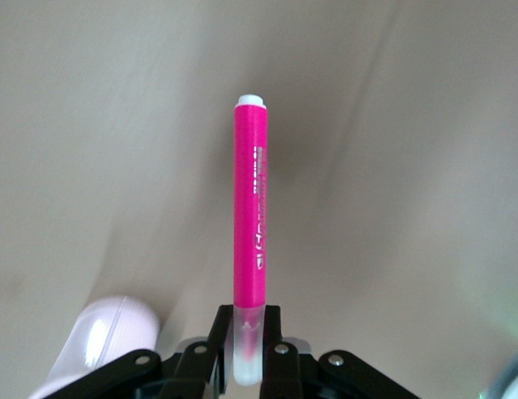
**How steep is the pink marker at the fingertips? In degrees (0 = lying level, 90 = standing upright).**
16 degrees

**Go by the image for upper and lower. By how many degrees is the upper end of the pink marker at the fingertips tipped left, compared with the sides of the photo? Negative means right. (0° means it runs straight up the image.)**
0

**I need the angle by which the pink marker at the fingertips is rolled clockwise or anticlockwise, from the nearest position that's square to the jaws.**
clockwise by 1 degree

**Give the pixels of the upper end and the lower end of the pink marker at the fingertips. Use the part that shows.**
x=249, y=95 and x=249, y=385

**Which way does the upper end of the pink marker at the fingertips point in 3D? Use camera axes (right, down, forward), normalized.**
[0.00, -1.00, -0.06]

